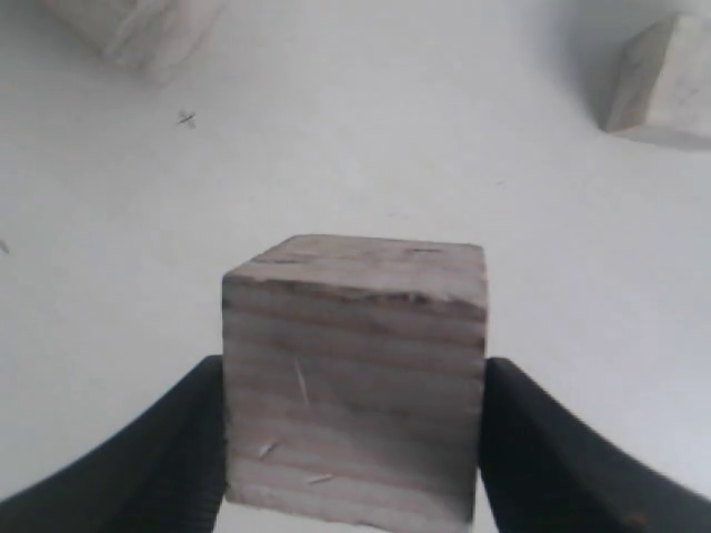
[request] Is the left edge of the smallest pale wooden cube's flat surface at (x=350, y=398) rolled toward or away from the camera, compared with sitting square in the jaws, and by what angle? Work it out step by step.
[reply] Normal (right, down, forward): [-0.14, 0.19, -0.97]
Line between the fingertips: [1.00, 0.02, 0.02]
Result: Away by 9 deg.
